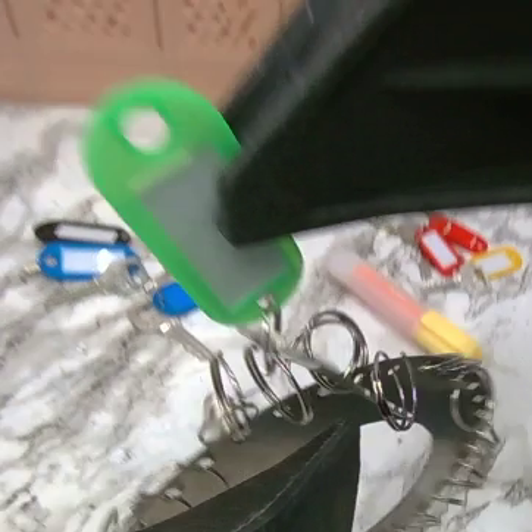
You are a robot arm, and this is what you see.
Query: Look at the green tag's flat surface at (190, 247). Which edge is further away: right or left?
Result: The right edge
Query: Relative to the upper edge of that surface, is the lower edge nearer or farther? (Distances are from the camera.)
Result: Farther
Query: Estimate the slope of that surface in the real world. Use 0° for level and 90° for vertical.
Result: 77°
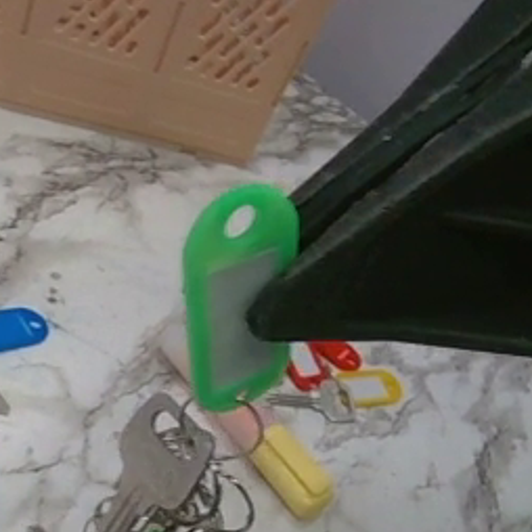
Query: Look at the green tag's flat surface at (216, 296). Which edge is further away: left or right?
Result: The right edge
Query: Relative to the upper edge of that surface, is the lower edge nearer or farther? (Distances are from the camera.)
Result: Farther
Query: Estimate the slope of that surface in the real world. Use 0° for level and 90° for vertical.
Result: 75°
